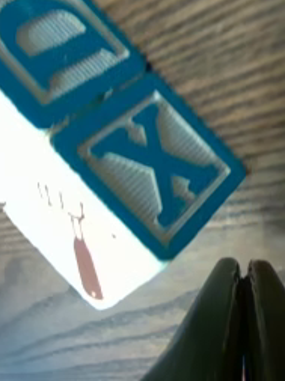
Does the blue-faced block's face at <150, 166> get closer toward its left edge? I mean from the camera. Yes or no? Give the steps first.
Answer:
Normal (right, down, forward): x=0.44, y=-0.40, z=-0.81
Result: yes
